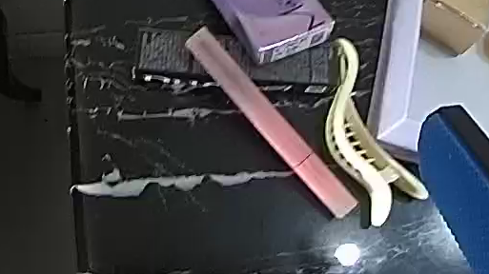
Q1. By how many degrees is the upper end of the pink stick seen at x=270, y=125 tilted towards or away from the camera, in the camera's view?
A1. Towards by 6 degrees.

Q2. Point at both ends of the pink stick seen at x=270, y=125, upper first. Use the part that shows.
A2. x=192, y=34 and x=350, y=214

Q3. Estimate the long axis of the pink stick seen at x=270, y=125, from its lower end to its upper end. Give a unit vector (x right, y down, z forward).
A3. [-0.65, -0.76, -0.08]

